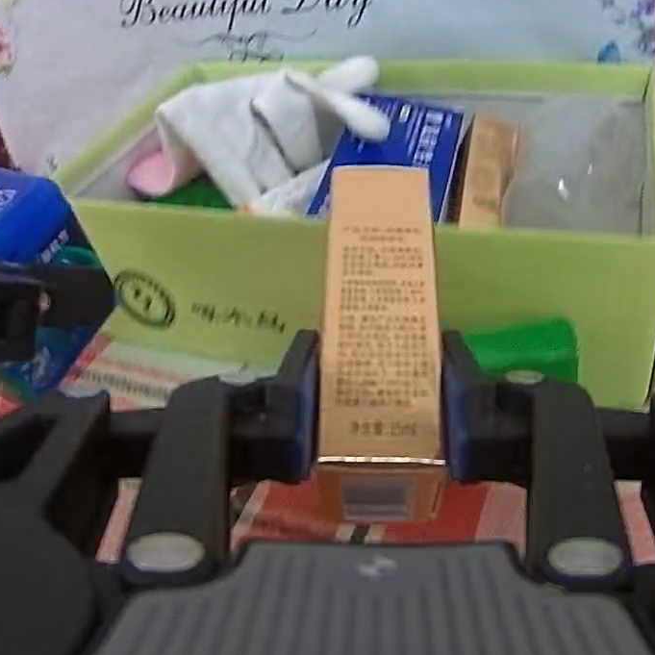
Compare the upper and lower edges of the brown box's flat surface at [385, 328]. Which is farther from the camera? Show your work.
Normal (right, down, forward): x=-0.06, y=-0.53, z=-0.85
Result: upper
